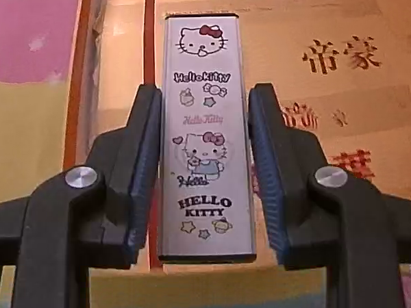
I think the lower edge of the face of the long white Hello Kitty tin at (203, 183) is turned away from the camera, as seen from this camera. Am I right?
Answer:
no
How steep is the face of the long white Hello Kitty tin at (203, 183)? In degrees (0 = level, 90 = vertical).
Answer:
8°
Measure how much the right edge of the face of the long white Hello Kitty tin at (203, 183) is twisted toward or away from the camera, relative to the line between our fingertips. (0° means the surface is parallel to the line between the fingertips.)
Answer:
2° toward
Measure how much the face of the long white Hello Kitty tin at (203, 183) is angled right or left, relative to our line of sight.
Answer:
2° left
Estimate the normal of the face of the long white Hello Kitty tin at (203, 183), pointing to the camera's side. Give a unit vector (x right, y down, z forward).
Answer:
[-0.03, -0.23, -0.97]
